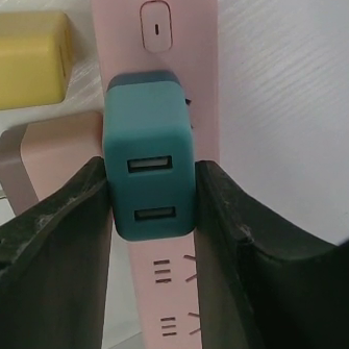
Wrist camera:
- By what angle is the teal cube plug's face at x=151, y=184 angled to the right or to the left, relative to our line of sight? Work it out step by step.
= Normal (right, down, forward): (0.11, 0.56, -0.82)
Result: right by 4°
